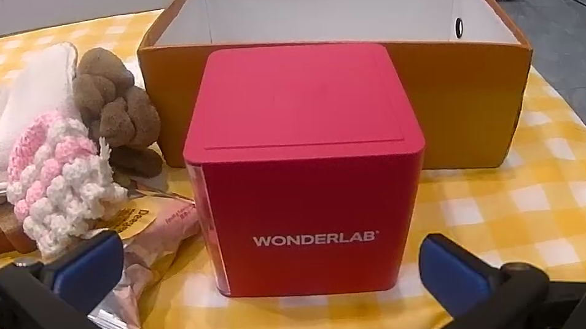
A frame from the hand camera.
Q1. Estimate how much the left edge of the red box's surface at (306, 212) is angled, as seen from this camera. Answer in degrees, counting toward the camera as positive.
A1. 5

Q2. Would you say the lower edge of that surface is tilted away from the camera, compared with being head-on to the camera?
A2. yes

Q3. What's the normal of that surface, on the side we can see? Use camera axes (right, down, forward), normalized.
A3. (0.04, 0.64, -0.77)

